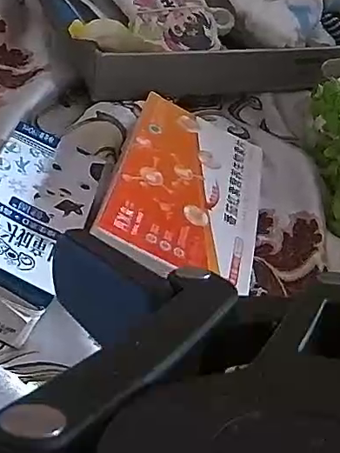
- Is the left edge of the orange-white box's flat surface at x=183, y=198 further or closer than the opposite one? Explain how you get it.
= Normal (right, down, forward): [0.45, -0.66, -0.59]
Result: closer
